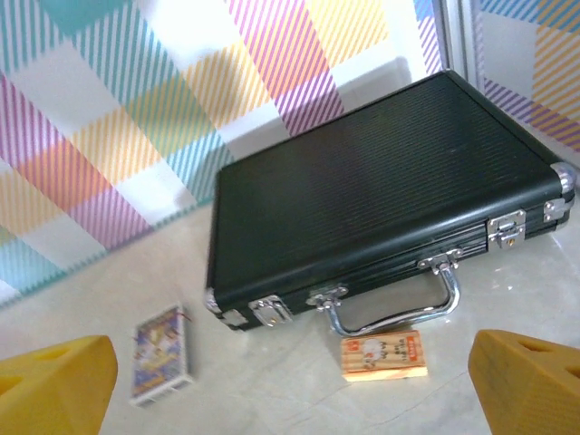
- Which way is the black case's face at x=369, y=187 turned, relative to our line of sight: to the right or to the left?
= Left
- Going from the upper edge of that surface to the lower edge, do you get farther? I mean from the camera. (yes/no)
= No
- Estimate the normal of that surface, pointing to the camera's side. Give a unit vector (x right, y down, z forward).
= (-0.39, -0.65, -0.66)
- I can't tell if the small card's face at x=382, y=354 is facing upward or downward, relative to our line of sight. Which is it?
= Up
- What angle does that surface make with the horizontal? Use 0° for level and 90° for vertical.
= 1°
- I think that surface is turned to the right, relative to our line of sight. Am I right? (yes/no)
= No
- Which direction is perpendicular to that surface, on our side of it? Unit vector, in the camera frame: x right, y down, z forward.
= (-0.40, -0.64, -0.65)
